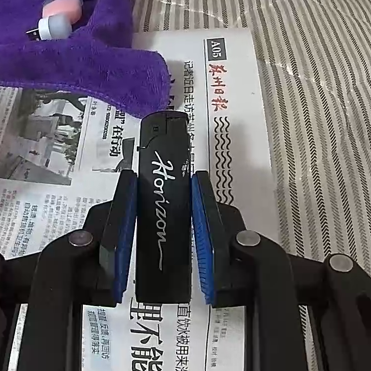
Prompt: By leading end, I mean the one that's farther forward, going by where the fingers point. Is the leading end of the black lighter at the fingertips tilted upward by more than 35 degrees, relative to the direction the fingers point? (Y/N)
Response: Y

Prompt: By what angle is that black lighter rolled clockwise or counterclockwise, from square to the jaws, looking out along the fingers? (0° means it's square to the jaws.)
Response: 0 degrees

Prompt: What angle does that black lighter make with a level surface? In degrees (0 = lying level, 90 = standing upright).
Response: 10 degrees

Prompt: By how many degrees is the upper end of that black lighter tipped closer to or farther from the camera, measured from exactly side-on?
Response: 5 degrees farther

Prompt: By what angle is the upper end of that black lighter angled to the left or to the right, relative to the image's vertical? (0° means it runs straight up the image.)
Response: 0 degrees

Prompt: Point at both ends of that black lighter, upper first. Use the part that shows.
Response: [163, 110] and [164, 304]

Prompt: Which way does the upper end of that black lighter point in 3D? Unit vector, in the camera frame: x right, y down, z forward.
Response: (-0.02, -0.99, 0.15)

